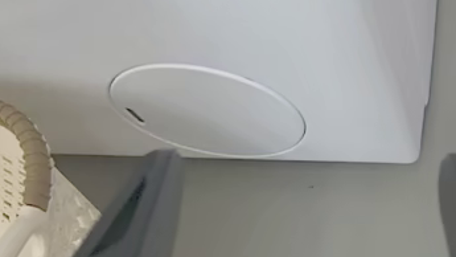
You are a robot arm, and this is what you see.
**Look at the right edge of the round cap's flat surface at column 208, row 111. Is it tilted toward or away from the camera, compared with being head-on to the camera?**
Toward

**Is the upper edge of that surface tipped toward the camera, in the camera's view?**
Yep

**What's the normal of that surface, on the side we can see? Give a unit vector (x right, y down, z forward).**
(-0.20, 0.90, -0.39)

